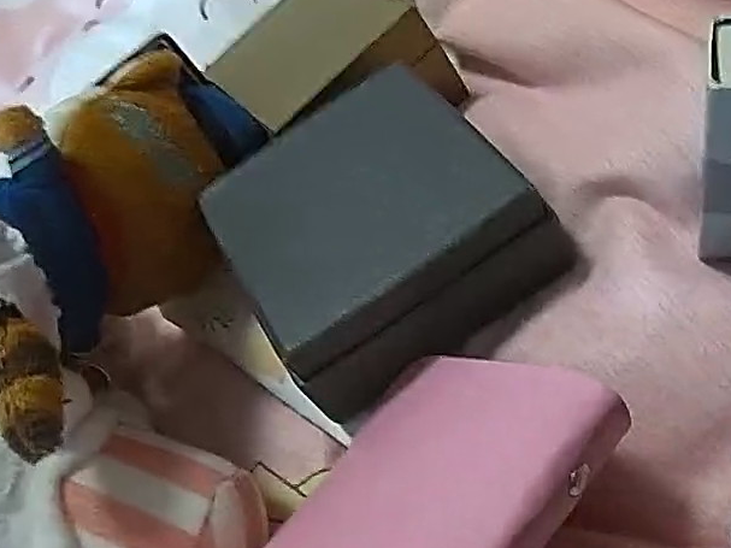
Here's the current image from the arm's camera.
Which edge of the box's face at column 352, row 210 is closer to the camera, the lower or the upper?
the lower edge

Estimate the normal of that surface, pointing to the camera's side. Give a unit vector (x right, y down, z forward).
x=-0.38, y=-0.55, z=-0.75

